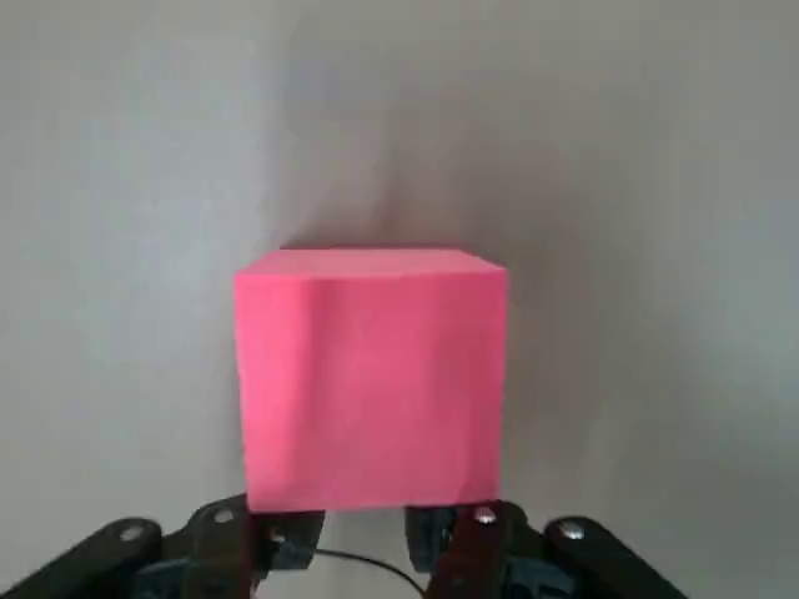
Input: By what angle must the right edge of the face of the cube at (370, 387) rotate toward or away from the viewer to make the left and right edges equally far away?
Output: turn it 2° toward the viewer
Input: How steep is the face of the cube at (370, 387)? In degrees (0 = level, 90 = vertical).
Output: 2°
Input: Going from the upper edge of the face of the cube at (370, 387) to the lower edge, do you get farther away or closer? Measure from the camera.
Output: farther away
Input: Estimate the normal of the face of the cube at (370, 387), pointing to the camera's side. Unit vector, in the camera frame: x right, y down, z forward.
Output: [0.09, 0.15, -0.99]
